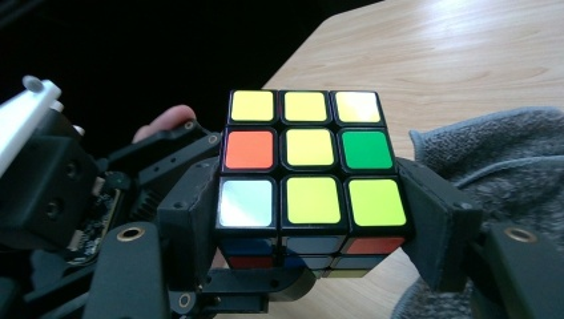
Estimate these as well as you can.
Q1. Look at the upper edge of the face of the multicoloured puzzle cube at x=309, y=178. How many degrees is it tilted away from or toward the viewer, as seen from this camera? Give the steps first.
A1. Normal (right, down, forward): (0.03, -0.55, -0.83)
Result: away by 30 degrees

